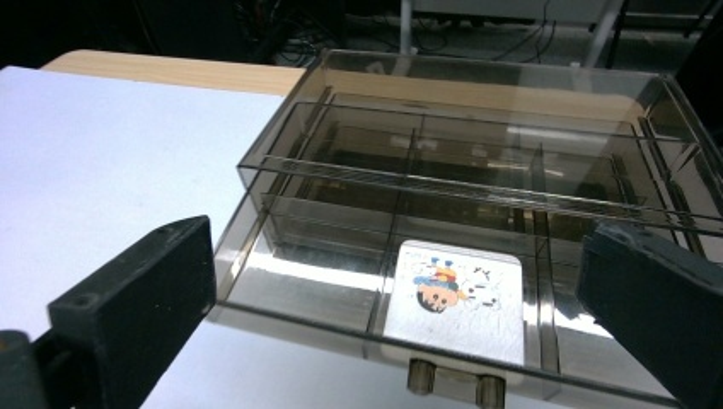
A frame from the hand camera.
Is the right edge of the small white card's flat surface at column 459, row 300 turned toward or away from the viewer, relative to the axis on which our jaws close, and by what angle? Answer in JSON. {"direction": "toward", "degrees": 3}
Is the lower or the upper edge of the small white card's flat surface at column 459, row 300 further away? Upper
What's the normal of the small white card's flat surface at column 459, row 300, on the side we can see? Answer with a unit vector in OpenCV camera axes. x=-0.05, y=-0.65, z=-0.76
